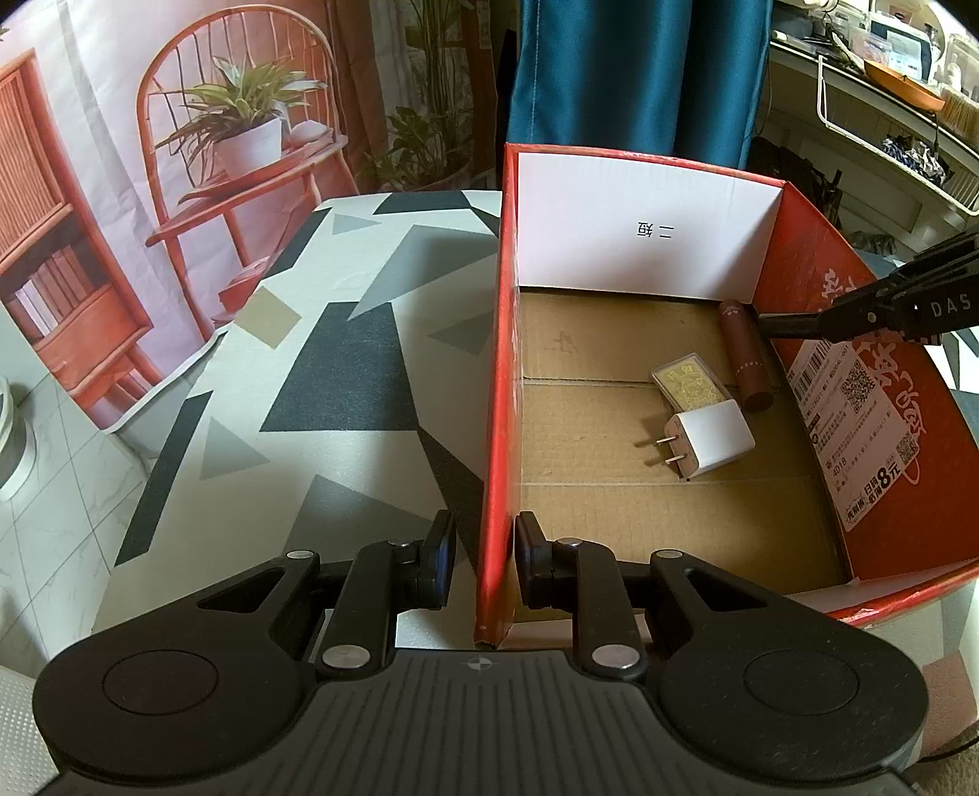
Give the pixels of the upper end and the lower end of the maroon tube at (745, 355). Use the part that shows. (727, 300) and (761, 411)
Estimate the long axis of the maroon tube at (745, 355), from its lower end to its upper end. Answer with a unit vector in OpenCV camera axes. (0.10, -0.82, 0.57)
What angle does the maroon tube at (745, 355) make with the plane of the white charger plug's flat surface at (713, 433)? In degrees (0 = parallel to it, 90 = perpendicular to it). 4 degrees
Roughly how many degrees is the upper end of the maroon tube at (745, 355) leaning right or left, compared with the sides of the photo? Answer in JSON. {"direction": "left", "degrees": 17}
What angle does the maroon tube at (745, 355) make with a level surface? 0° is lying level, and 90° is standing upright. 5 degrees
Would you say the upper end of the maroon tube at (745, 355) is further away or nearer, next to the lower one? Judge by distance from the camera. Further away
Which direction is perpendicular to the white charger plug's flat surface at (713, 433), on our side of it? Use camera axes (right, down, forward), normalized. (0.05, -0.50, -0.86)
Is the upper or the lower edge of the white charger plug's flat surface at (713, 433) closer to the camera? The lower edge
